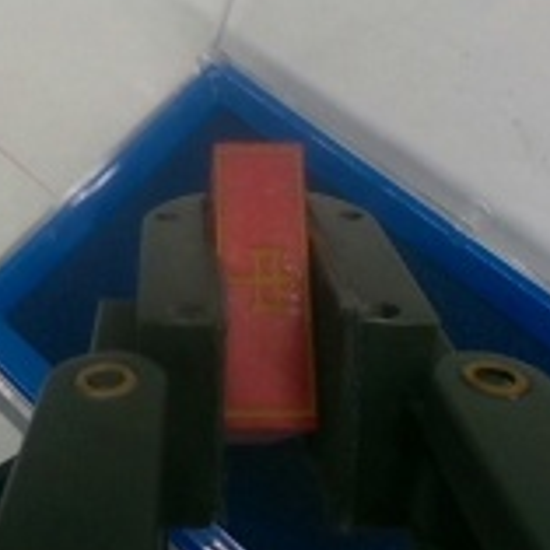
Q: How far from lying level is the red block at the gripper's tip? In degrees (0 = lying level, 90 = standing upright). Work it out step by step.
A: Ends: upper (x=256, y=143); lower (x=270, y=439)
Axis, lower to upper (right, down, forward): [-0.05, -0.95, 0.32]
Up: [0.06, -0.34, -0.94]
Result: 1 degree
